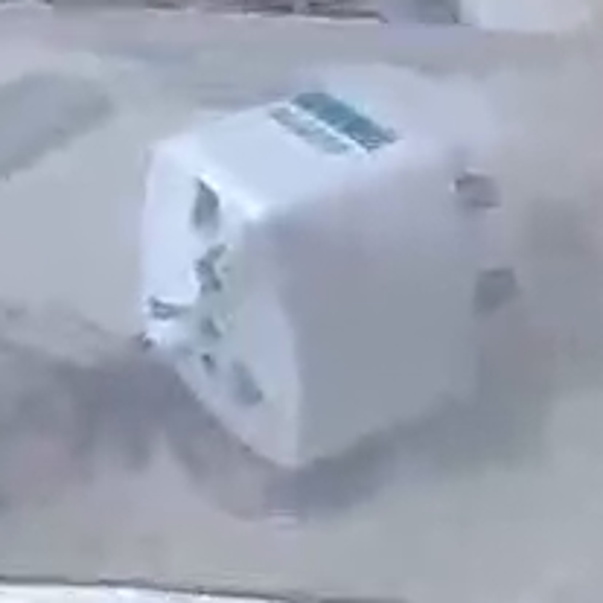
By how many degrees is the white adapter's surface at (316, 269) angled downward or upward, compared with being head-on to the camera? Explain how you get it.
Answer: Normal (right, down, forward): [-0.06, 0.59, -0.80]
Result: 35 degrees down
